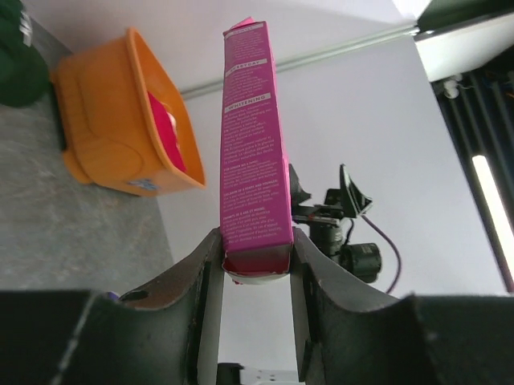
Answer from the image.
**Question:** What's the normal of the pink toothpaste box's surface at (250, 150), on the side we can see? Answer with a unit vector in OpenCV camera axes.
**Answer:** x=-0.27, y=-0.47, z=-0.84

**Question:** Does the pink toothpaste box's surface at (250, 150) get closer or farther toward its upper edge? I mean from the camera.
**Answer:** Farther

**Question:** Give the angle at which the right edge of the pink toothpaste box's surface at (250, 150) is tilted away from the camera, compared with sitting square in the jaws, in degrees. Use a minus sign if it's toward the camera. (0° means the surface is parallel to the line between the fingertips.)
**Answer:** -15

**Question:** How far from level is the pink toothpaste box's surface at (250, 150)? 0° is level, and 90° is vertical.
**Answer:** 83 degrees

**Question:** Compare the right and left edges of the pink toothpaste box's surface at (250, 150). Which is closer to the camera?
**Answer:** Right

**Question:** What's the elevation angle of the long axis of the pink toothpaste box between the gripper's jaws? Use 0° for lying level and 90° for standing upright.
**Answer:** 12 degrees

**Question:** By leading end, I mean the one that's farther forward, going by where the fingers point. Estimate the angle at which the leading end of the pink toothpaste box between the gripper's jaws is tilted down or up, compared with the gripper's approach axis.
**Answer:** 11 degrees up

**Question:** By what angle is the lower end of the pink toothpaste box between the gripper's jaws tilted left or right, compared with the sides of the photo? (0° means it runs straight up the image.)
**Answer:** 2 degrees right

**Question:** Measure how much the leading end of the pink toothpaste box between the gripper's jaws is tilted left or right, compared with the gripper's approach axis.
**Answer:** 3 degrees left

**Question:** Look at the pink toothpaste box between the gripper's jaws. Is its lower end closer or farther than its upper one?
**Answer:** Closer

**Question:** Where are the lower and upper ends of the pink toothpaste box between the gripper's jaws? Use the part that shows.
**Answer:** (258, 281) and (247, 18)

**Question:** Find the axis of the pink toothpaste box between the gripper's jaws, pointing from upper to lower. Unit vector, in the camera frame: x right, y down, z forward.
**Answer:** x=0.04, y=0.87, z=-0.49

